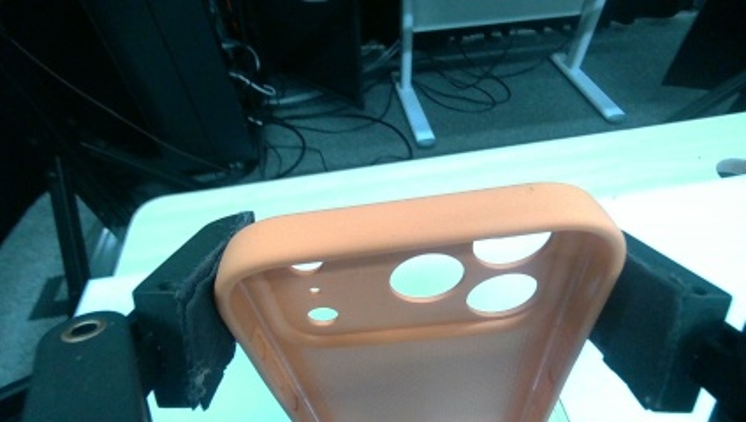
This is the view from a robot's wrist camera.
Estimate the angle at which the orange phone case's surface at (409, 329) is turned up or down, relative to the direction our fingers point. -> Down by 22 degrees.
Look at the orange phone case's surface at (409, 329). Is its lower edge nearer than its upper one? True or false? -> False.
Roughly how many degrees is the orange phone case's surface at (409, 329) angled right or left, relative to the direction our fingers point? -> Right by 1 degree.
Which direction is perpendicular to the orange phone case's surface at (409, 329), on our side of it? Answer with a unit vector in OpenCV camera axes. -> [0.01, 0.63, -0.78]
